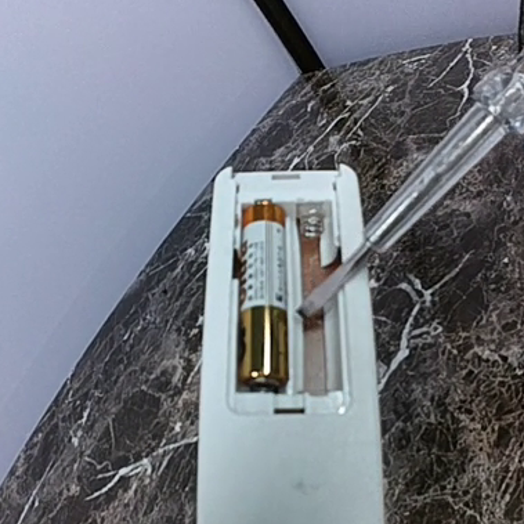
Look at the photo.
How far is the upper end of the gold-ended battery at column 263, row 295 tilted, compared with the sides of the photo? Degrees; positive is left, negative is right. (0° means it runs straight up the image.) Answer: 2
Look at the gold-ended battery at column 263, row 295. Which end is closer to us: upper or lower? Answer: the lower end
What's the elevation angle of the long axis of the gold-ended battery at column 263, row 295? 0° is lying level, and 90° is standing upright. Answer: 16 degrees
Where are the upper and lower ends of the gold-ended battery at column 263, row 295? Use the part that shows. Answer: column 261, row 201 and column 266, row 390
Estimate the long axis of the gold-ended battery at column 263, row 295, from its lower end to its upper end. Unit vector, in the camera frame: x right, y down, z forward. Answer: x=-0.02, y=-0.85, z=0.52
